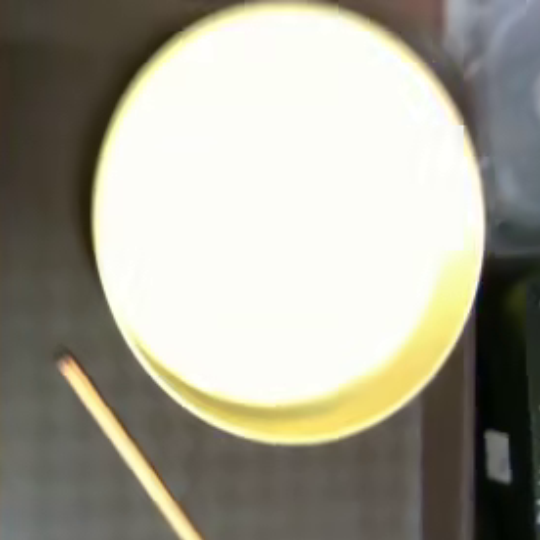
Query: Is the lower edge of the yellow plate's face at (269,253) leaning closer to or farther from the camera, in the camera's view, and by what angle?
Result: Closer to the camera by 7 degrees
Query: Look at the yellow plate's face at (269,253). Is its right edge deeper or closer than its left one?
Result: Deeper
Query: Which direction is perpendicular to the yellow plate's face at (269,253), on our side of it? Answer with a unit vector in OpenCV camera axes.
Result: x=0.56, y=-0.08, z=-0.82
